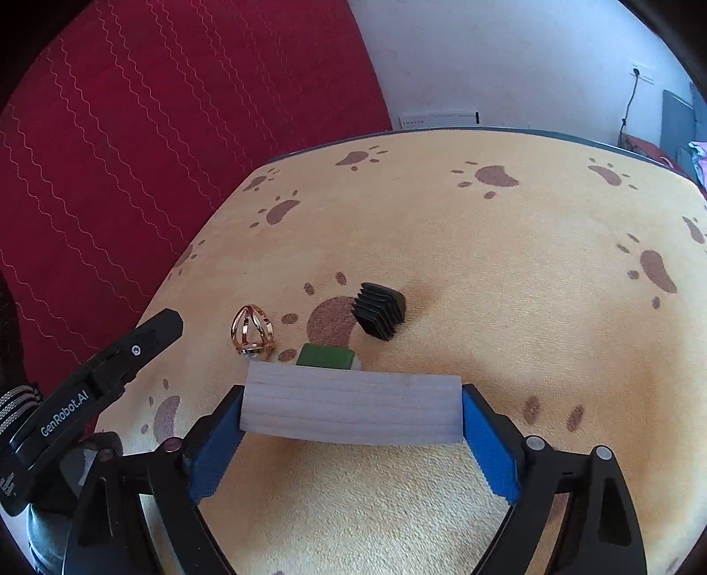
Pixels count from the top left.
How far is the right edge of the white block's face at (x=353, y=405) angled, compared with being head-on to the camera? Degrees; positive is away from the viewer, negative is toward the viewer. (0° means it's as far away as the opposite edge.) 1
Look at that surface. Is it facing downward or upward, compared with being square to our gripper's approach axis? Up
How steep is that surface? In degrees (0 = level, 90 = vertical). 22 deg
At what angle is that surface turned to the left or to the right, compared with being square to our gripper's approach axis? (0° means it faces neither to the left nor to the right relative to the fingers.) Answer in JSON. {"direction": "right", "degrees": 2}
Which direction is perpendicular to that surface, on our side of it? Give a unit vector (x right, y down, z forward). x=0.02, y=-0.51, z=-0.86
